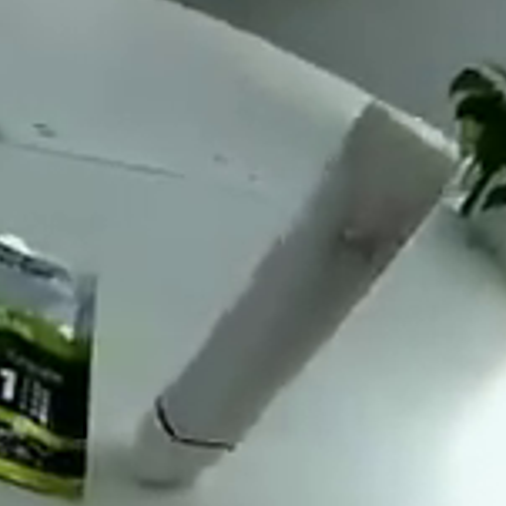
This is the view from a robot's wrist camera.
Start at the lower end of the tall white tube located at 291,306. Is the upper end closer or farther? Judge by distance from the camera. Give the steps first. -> Ends: upper 425,124; lower 144,482
Axis, lower to upper (right, down, forward): (0.54, -0.75, -0.39)
Result: Closer.
